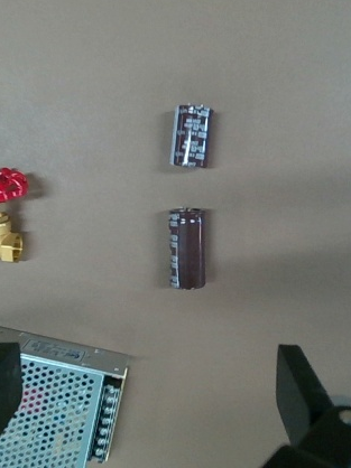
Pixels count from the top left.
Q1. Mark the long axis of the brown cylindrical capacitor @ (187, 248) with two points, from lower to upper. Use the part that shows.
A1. (186, 288) and (187, 208)

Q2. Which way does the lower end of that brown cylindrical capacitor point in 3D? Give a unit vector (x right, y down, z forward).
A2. [-0.01, 0.99, 0.12]

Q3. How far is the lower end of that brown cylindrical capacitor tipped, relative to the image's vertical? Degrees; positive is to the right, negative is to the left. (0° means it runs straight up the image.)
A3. -1

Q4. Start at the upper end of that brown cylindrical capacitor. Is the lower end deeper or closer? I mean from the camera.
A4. Deeper.

